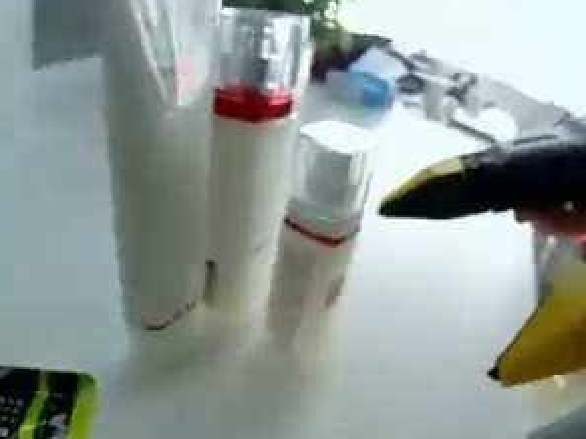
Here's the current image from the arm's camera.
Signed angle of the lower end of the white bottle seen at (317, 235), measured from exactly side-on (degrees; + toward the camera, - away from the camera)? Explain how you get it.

Ends: lower (288, 347); upper (344, 123)
Axis, upper to lower (right, down, forward): [-0.19, 0.90, 0.40]
Result: -27

